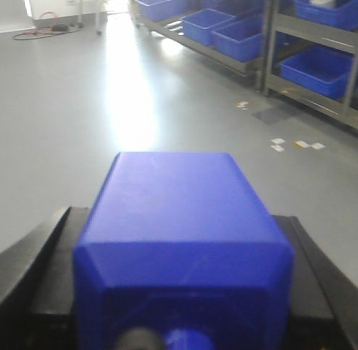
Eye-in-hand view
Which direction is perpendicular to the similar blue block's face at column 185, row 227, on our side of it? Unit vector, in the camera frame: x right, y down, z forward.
[0.03, -0.89, -0.45]
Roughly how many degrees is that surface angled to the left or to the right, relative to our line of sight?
4 degrees right.
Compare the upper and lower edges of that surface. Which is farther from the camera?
Upper.
